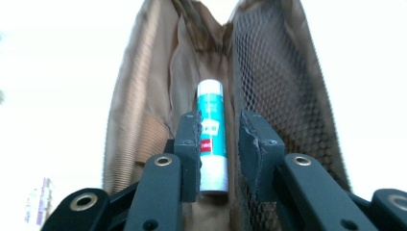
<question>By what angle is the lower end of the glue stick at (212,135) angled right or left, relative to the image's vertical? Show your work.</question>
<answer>Ends: lower (217,193); upper (208,79)
Result: 5 degrees right</answer>
